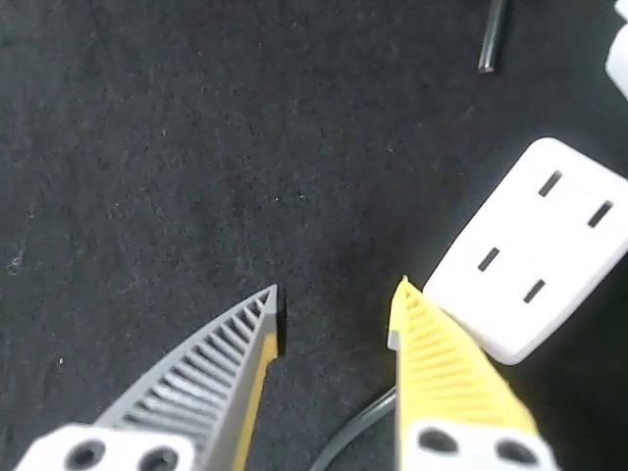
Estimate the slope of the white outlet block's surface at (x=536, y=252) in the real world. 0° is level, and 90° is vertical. 7 degrees
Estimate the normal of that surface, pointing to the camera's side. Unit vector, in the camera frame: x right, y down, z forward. x=-0.47, y=-0.12, z=-0.88
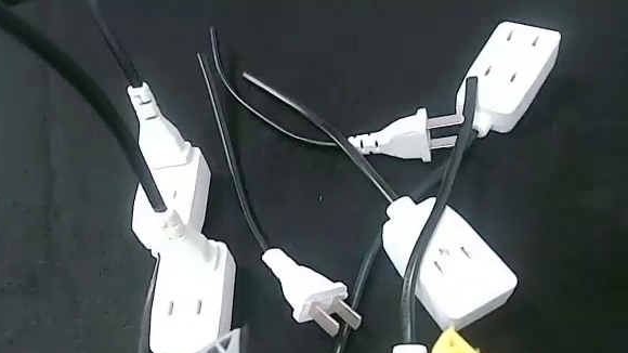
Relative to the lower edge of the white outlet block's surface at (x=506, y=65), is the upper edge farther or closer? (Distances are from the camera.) farther
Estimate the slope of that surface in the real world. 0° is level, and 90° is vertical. 13 degrees
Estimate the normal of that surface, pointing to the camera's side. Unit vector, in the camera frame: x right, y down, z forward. x=-0.26, y=-0.46, z=-0.85
